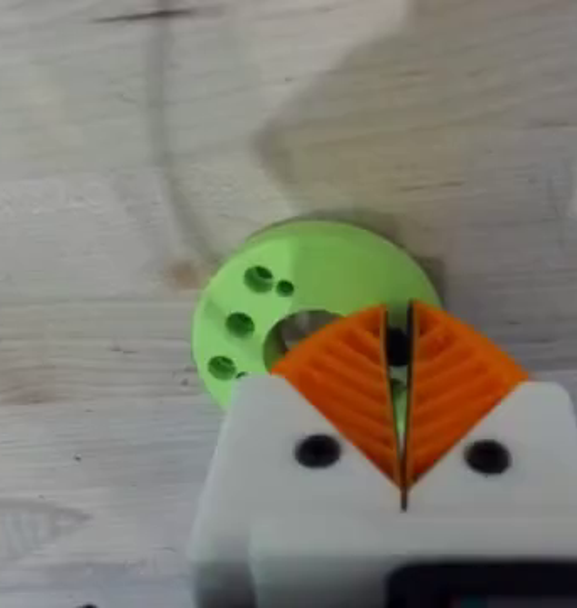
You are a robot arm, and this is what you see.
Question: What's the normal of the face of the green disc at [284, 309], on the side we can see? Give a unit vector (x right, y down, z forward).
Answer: x=-0.28, y=0.31, z=-0.91

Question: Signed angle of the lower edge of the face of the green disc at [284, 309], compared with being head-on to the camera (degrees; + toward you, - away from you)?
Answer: -19

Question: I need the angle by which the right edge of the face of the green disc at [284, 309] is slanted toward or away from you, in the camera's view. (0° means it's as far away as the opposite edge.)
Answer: Toward by 18°

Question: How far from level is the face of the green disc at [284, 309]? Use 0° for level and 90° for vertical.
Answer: 9°

